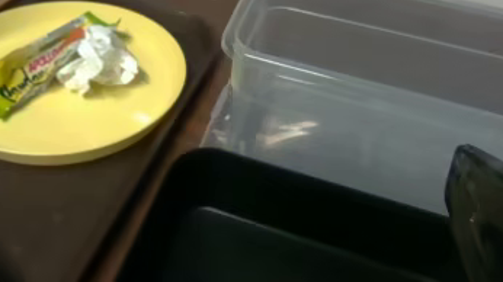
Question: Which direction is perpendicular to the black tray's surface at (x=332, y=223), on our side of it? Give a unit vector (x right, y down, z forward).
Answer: (-0.21, 0.57, -0.79)

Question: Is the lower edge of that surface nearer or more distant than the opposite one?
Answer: more distant

